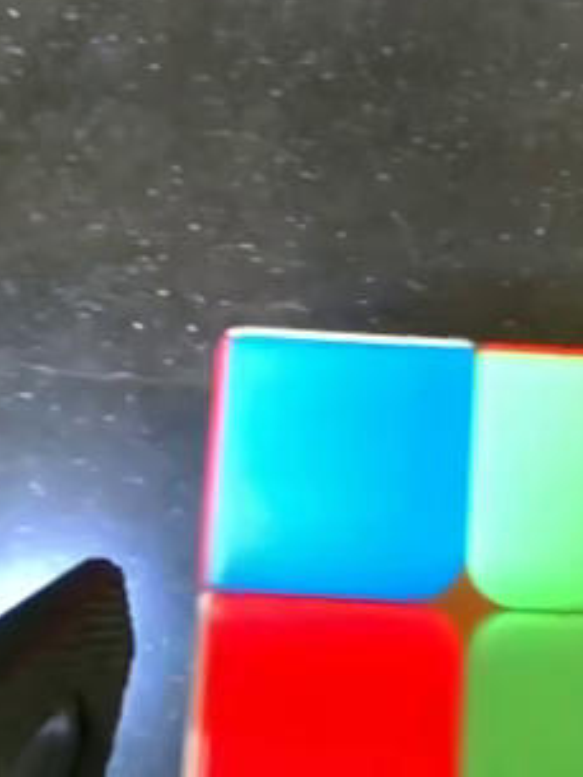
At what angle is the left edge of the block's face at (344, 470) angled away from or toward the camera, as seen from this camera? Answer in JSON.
{"direction": "away", "degrees": 4}

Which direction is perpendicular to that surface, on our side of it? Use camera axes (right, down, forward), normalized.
[-0.13, -0.10, -0.99]

